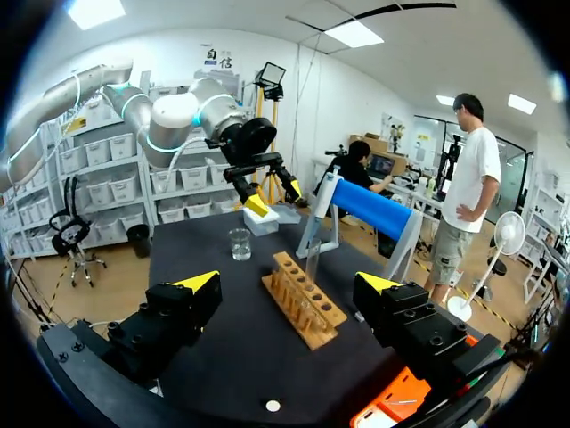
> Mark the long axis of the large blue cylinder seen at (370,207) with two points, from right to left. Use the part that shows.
(405,226) and (335,189)
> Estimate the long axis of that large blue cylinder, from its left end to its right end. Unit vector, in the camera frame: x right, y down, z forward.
x=0.44, y=0.41, z=-0.80
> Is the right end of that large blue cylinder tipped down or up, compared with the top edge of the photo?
Down.
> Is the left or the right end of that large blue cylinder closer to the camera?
The right end.
